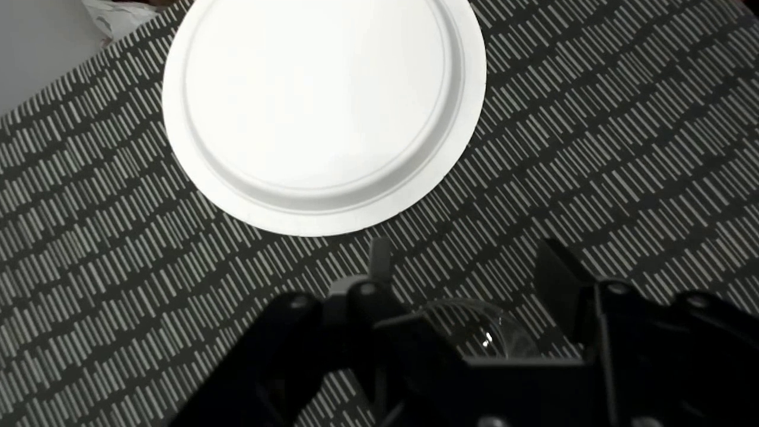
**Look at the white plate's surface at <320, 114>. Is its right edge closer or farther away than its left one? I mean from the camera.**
Closer

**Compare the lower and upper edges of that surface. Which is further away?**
Upper

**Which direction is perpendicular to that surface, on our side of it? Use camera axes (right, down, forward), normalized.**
x=-0.12, y=-0.17, z=-0.98

